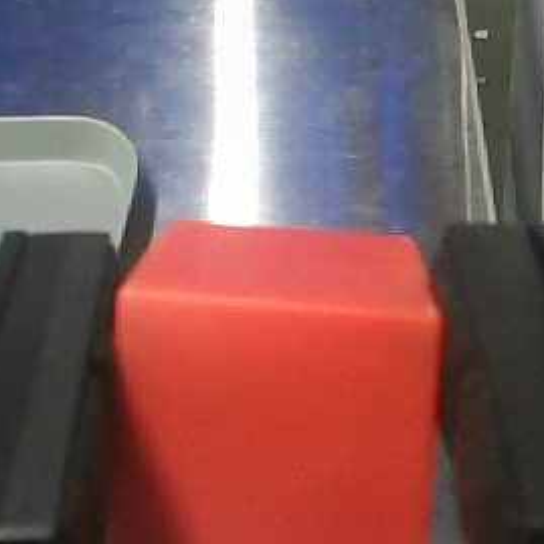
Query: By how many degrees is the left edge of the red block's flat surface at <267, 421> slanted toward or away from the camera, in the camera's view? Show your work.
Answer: Normal (right, down, forward): (0.00, 0.35, -0.94)
Result: 0°
